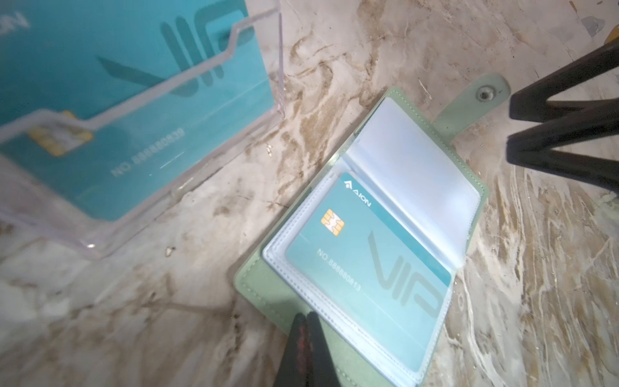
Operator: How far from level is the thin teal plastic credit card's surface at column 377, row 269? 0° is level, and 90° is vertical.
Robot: 1°
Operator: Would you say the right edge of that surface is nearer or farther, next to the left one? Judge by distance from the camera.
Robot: Farther
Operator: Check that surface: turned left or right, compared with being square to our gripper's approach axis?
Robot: Right
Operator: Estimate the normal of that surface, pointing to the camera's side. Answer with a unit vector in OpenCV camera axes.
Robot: (0.36, -0.27, -0.89)
